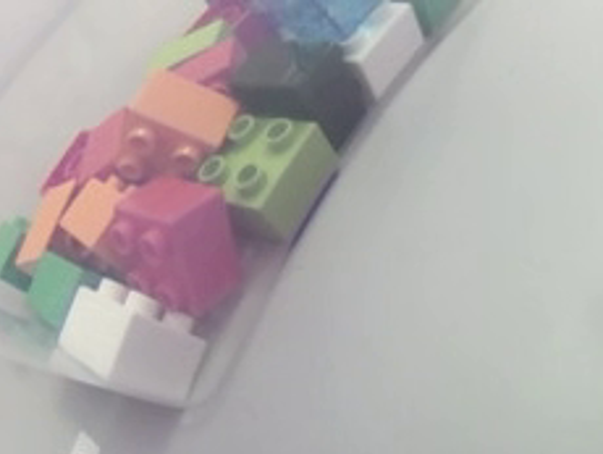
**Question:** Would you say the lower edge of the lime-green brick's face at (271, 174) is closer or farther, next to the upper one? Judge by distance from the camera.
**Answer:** farther

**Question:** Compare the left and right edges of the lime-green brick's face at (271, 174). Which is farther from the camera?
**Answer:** the right edge

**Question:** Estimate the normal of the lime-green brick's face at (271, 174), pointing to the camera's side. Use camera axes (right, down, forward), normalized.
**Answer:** x=0.76, y=0.24, z=-0.61

